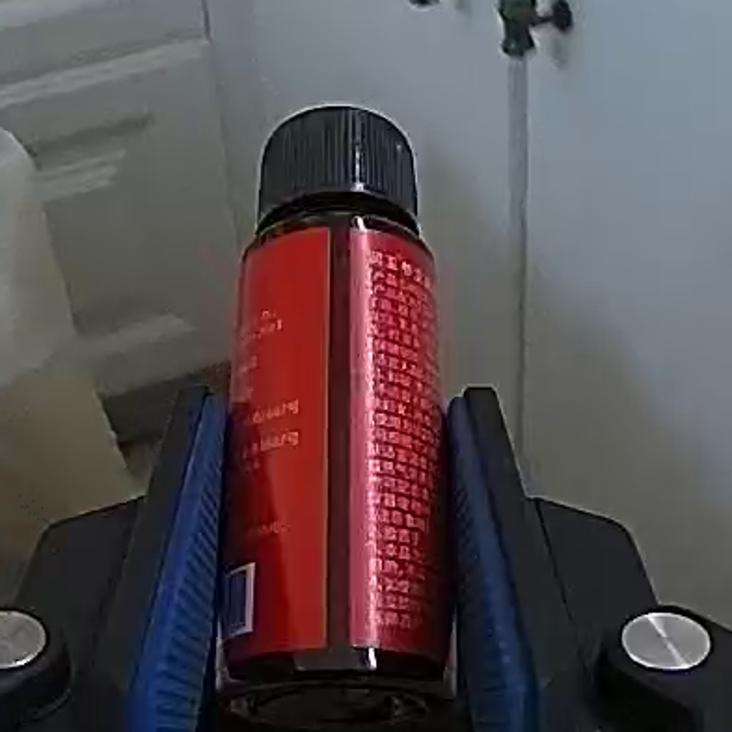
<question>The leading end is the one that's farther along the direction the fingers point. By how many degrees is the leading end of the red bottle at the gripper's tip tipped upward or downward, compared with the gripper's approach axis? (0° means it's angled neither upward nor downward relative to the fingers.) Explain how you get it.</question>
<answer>Ends: upper (350, 105); lower (325, 686)
Axis, lower to upper (right, down, forward): x=0.02, y=-0.85, z=0.52
Fingers: x=-0.02, y=-0.44, z=0.90
Result: 32° upward.</answer>
